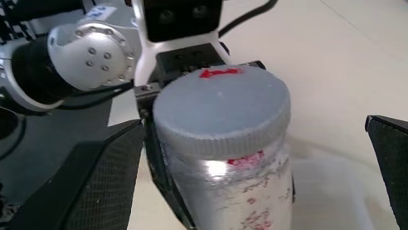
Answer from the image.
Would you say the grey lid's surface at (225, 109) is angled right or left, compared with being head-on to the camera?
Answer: left
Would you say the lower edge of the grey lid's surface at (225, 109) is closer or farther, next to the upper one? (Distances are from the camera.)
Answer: closer
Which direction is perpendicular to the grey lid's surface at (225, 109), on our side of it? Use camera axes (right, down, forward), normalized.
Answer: x=-0.15, y=-0.80, z=-0.58
